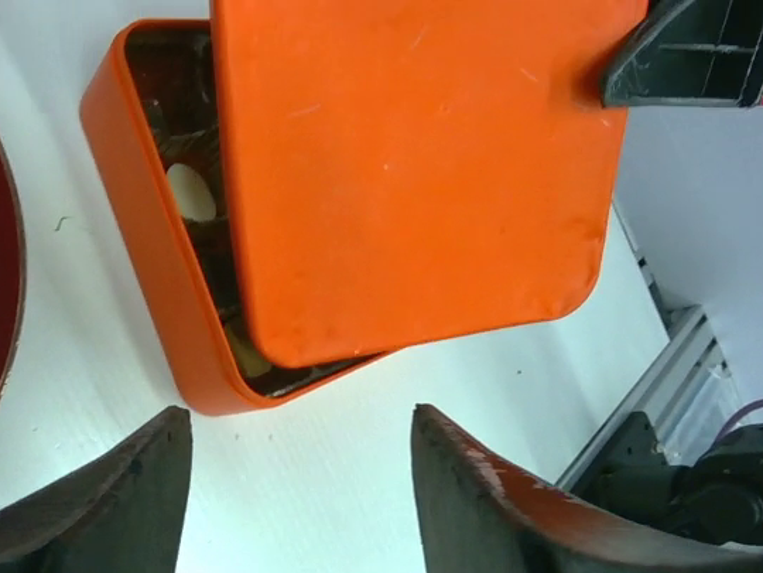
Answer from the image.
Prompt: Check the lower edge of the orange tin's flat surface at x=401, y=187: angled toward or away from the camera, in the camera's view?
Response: Away from the camera

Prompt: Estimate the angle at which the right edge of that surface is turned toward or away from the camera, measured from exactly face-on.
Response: Away from the camera by 24°

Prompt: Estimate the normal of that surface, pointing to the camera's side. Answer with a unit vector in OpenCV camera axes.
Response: x=0.37, y=0.34, z=-0.87

